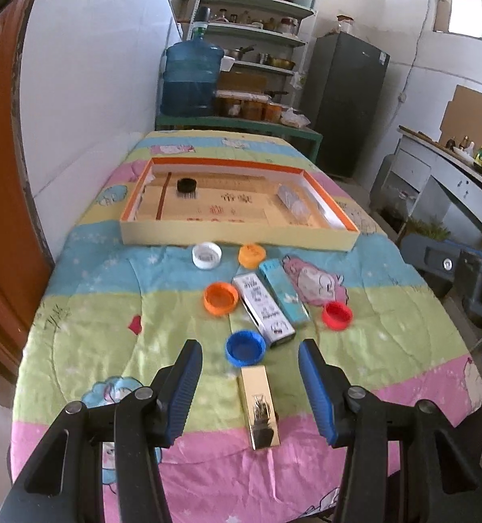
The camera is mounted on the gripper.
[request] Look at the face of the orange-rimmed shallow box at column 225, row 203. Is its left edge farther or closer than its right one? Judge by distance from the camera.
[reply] closer
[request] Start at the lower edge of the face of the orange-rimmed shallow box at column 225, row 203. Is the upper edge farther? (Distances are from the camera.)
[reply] yep
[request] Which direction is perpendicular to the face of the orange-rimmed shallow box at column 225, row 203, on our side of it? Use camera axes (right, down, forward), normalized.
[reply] (0.16, -0.74, -0.65)
